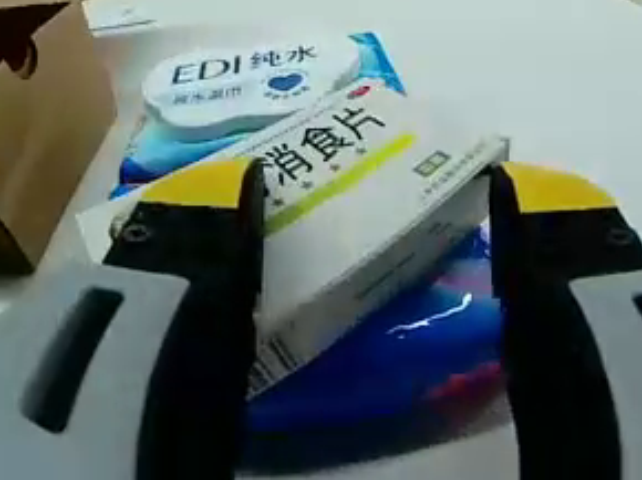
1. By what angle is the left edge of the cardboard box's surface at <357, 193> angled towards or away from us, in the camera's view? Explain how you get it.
Normal (right, down, forward): [-0.15, -0.60, -0.79]
Result: Away by 8°
